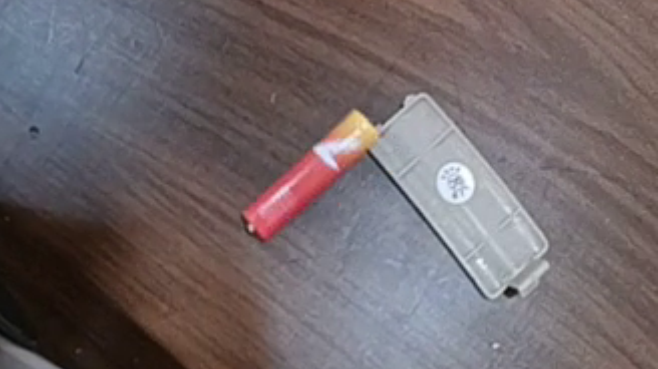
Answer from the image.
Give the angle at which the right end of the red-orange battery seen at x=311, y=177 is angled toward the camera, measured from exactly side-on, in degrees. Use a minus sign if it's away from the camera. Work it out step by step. Ends: right x=371, y=122; left x=250, y=232
Axis, left to right (right, down, forward): (0.75, -0.66, 0.07)
Result: -3
